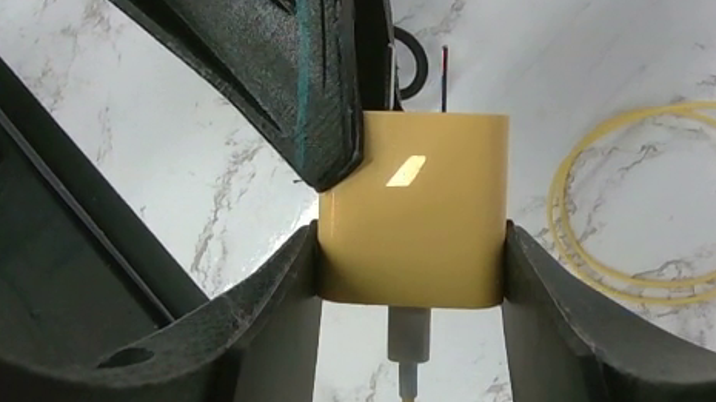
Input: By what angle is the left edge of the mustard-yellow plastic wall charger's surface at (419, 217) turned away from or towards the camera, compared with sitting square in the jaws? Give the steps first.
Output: Normal (right, down, forward): (-0.11, 0.16, -0.98)
Line between the fingertips: (0.99, 0.00, -0.10)
Result: 0°
